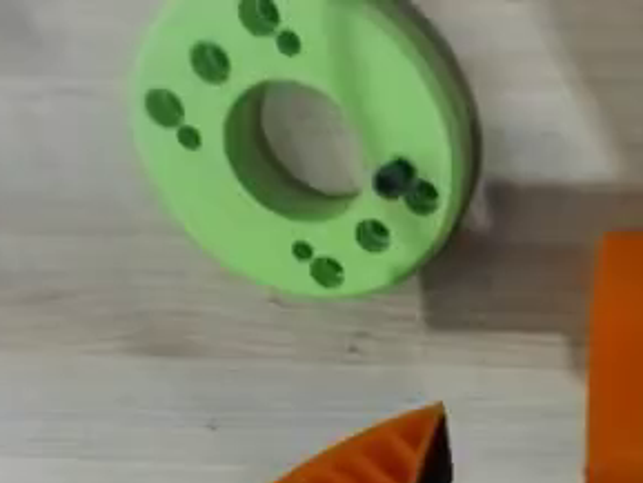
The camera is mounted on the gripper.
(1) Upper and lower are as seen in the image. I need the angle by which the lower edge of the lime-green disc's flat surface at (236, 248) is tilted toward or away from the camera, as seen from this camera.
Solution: 25° away from the camera
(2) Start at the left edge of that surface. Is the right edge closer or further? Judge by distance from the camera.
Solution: closer
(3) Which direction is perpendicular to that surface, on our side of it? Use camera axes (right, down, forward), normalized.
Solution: (-0.34, 0.38, -0.86)
